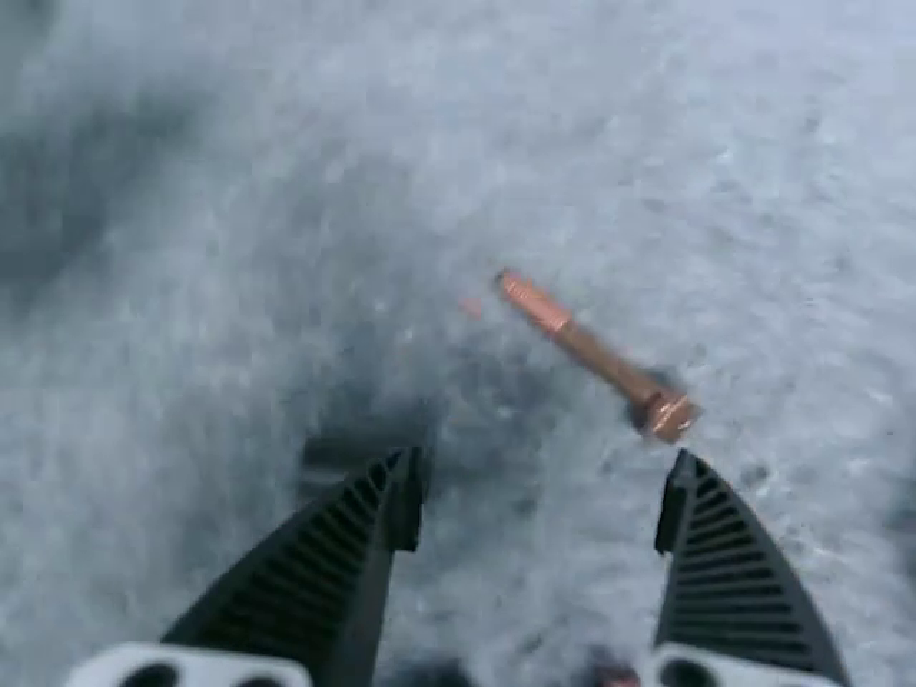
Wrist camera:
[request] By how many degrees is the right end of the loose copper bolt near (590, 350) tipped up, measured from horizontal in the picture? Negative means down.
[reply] -39
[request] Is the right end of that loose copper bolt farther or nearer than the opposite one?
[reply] Nearer
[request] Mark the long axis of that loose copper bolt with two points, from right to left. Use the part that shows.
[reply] (689, 429) and (497, 275)
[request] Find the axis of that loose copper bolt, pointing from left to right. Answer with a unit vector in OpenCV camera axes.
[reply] [0.69, 0.61, -0.38]
